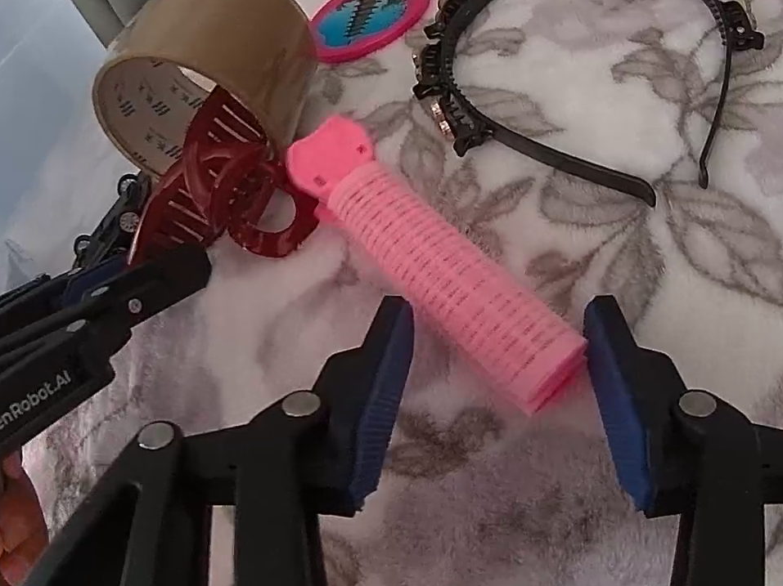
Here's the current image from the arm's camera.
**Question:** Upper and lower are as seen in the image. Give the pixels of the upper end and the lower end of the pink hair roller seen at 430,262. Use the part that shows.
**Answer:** 306,131 and 561,387

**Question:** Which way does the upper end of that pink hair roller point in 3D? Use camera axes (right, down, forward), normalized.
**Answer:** [-0.57, -0.65, 0.50]

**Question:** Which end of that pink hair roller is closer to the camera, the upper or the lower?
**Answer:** lower

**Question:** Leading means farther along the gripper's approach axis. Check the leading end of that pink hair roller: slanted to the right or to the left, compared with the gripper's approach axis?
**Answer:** left

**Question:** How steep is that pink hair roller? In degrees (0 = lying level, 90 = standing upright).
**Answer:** 5 degrees

